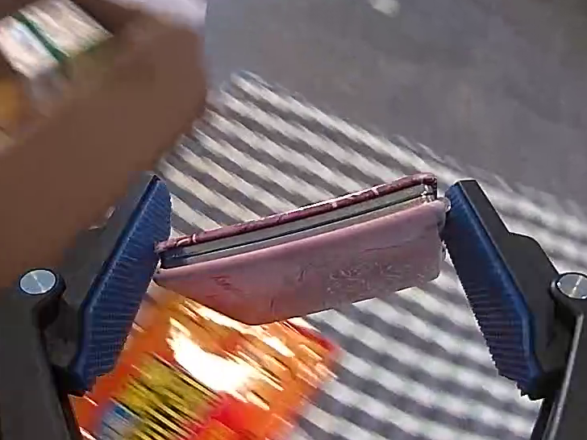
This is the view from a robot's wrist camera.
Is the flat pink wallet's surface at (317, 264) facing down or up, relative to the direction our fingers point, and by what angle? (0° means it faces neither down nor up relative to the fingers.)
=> 20° down
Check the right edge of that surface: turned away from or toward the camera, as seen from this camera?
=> away
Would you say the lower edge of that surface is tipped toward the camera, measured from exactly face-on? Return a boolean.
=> false
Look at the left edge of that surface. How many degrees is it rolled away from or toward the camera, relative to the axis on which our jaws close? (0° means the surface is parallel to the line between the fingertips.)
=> 10° toward
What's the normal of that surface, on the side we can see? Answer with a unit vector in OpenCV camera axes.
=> (0.16, 0.79, -0.59)
